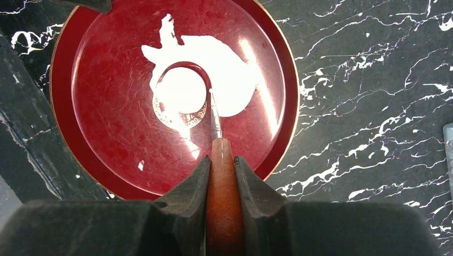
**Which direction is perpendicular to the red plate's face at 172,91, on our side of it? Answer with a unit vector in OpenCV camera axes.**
(0.03, 0.26, -0.97)

